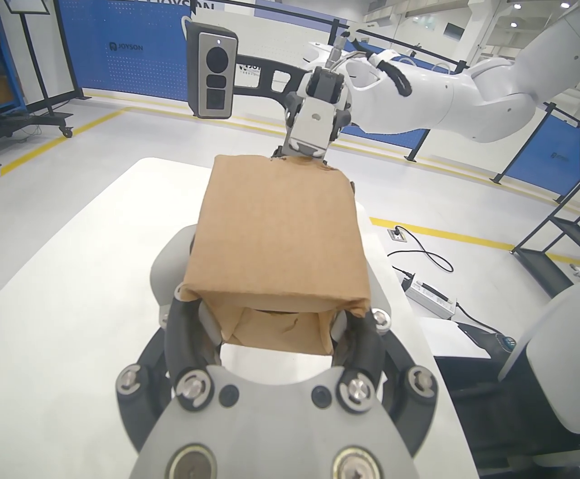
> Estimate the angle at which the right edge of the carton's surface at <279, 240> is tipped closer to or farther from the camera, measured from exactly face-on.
3° farther from the camera
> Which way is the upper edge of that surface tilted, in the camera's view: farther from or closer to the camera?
farther from the camera
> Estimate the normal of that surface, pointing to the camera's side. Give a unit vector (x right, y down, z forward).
x=0.08, y=-0.56, z=-0.83
